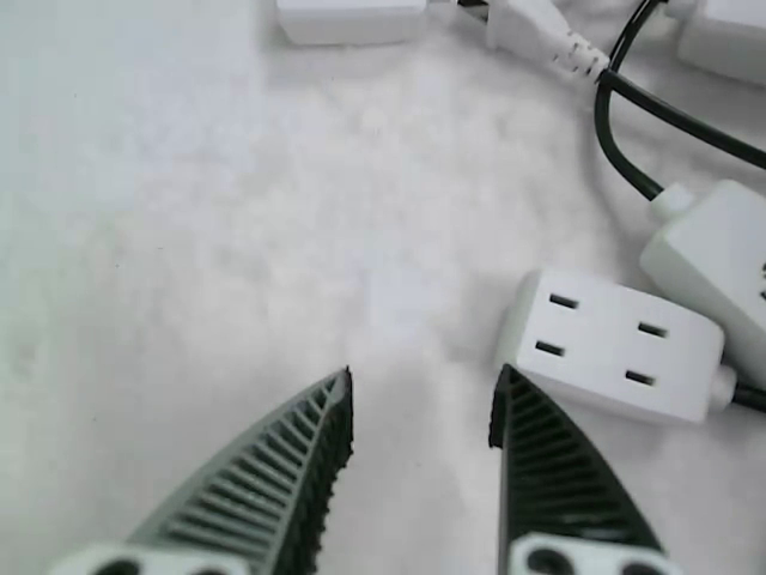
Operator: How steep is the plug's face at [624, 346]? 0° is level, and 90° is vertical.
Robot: 8 deg
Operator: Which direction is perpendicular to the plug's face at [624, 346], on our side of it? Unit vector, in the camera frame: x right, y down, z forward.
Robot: (-0.06, -0.17, -0.98)
